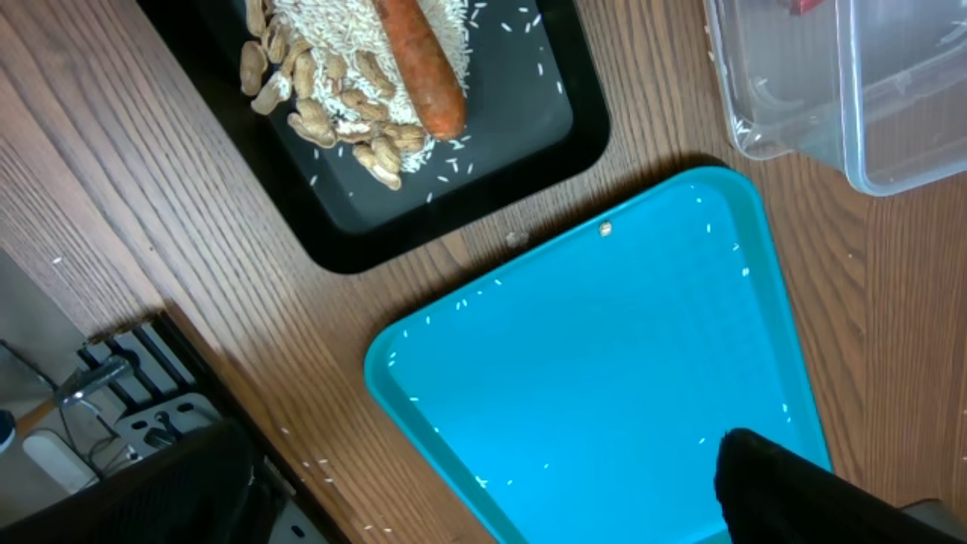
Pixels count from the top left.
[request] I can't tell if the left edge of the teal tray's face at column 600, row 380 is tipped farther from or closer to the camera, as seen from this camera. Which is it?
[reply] closer to the camera
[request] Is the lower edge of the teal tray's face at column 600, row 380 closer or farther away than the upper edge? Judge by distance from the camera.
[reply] farther away
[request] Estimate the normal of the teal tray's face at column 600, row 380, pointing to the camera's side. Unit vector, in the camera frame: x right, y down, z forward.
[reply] [0.11, 0.44, -0.89]
